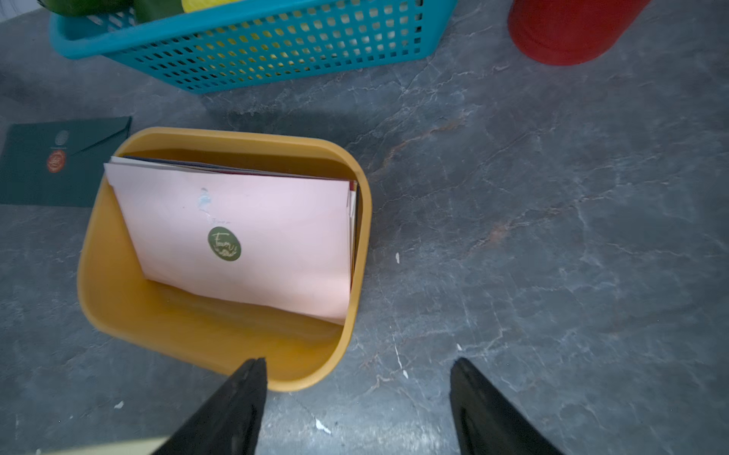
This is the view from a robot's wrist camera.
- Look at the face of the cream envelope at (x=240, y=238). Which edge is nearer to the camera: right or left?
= right
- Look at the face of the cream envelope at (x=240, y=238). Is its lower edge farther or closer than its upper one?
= farther
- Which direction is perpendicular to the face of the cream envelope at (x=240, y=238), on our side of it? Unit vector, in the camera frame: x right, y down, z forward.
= [-0.24, 0.36, -0.90]
